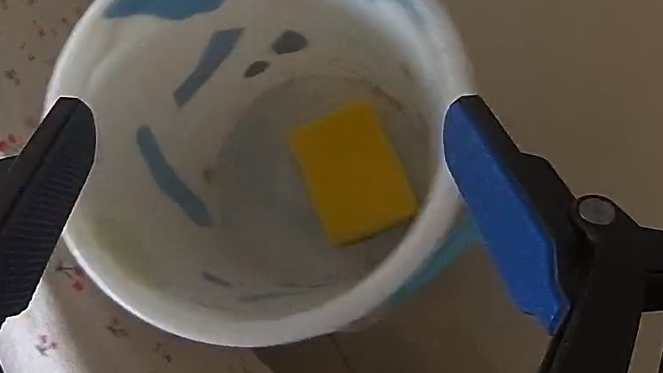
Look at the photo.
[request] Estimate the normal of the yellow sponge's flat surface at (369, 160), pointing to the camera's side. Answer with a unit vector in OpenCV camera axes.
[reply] [-0.19, -0.07, -0.98]
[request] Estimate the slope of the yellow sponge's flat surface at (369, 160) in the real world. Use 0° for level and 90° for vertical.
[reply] 1 deg
